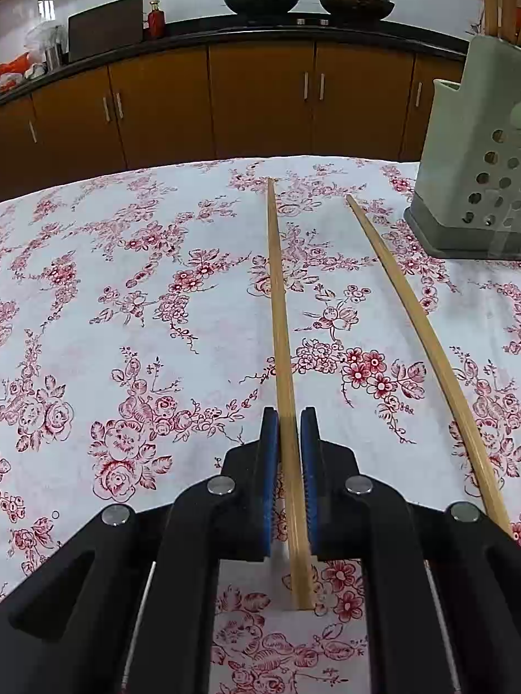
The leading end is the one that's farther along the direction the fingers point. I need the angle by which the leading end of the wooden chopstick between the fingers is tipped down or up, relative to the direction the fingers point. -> 34° up.
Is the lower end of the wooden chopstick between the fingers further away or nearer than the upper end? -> Nearer.
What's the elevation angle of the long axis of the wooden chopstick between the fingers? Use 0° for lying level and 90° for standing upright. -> 3°.
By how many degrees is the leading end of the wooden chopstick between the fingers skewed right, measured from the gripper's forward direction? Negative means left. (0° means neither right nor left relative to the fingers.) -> -5
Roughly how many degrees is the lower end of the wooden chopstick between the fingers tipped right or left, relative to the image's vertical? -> 5° right.
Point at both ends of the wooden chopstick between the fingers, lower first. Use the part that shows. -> column 304, row 609 and column 269, row 178
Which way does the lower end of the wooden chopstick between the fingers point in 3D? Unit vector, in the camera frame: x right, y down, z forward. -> (0.02, 0.78, -0.63)
